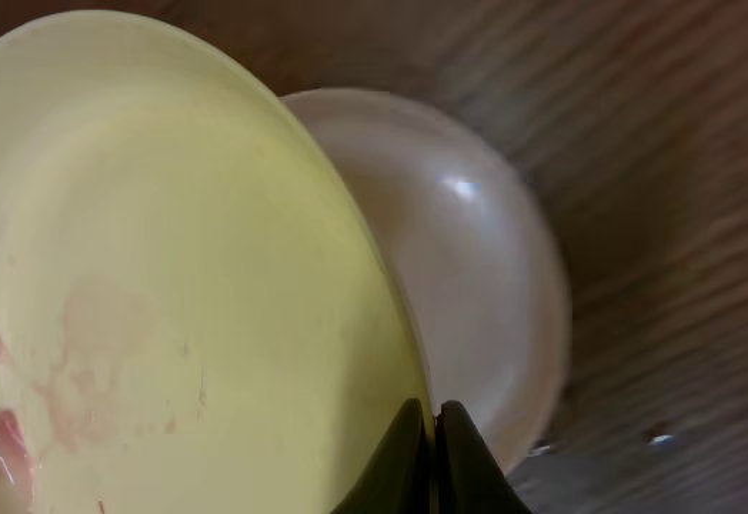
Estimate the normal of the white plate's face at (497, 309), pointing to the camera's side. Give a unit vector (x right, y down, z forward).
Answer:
[-0.30, 0.11, -0.95]
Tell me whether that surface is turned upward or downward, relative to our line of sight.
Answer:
Down.
